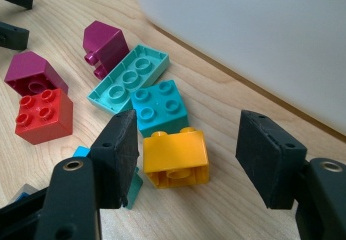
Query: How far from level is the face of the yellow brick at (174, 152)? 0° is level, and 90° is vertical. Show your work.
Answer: Normal (right, down, forward): x=-0.14, y=-0.57, z=-0.81
Up: x=-0.14, y=-0.52, z=-0.84
Result: 3°
